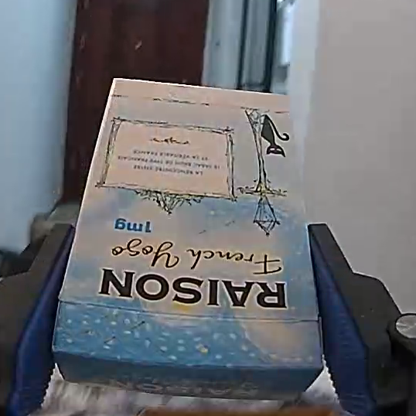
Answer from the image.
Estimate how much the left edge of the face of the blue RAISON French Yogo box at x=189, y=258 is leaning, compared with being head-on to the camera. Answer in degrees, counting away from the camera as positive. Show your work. Normal (right, down, forward): x=0.12, y=-0.61, z=-0.78
Result: -6
